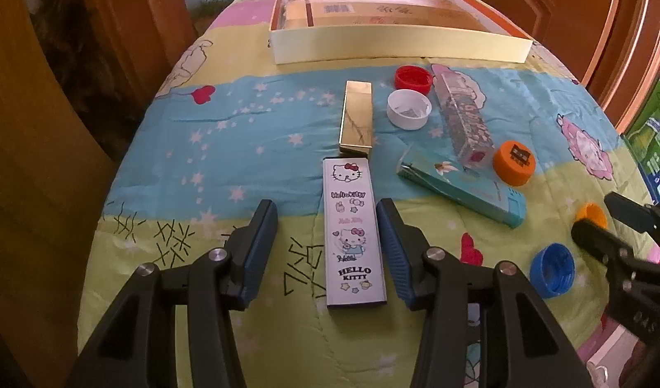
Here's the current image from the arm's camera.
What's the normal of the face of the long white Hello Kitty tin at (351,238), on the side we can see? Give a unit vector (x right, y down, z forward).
(-0.01, -0.51, -0.86)
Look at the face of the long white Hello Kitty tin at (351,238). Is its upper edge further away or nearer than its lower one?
Further away.
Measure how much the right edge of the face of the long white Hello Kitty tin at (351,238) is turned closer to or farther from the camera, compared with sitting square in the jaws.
2° closer.
